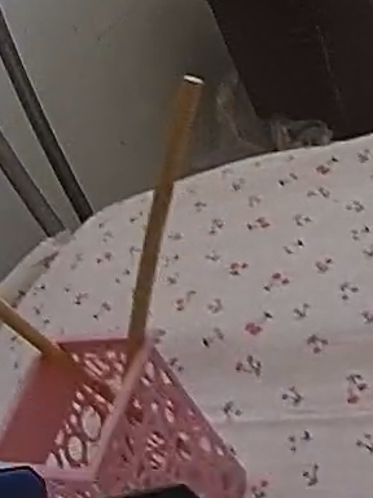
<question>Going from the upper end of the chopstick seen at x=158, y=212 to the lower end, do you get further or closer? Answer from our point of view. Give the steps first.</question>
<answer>Ends: lower x=133, y=352; upper x=195, y=76
Axis, upper to lower (right, down, forward): x=-0.21, y=0.92, z=0.33
Result: Further.</answer>
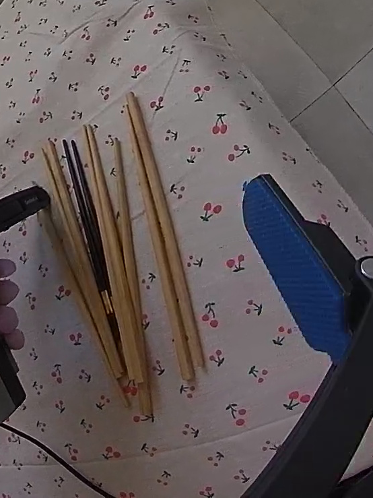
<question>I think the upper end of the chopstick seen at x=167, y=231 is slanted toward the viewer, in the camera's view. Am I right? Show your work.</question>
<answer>Ends: upper x=129, y=92; lower x=200, y=368
Axis, lower to upper (right, down, forward): x=-0.26, y=-0.94, z=0.21
Result: No.</answer>
